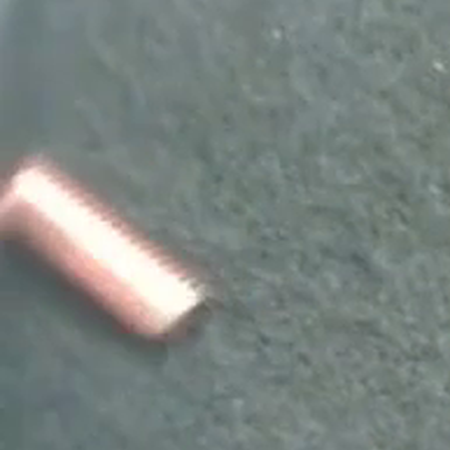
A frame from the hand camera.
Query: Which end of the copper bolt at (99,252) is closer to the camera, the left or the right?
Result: right
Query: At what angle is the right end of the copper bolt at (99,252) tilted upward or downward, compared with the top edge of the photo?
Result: down by 40 deg
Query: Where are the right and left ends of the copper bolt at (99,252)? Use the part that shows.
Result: (186,324) and (6,174)
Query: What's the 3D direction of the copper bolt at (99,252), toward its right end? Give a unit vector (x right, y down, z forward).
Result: [0.70, 0.66, -0.28]
